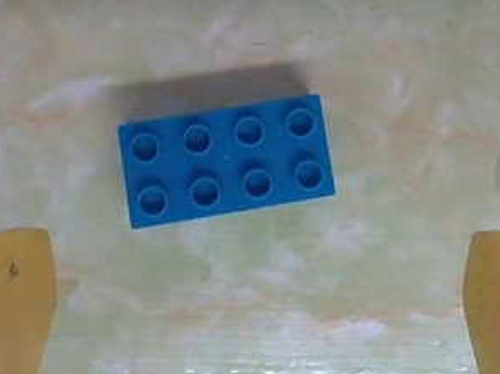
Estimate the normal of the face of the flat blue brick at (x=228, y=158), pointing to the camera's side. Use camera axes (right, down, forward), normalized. [0.06, 0.12, -0.99]
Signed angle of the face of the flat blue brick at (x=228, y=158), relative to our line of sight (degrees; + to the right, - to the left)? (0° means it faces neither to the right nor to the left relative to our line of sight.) 2
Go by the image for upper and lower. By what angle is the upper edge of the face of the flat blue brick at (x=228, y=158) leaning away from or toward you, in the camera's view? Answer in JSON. {"direction": "toward", "degrees": 4}
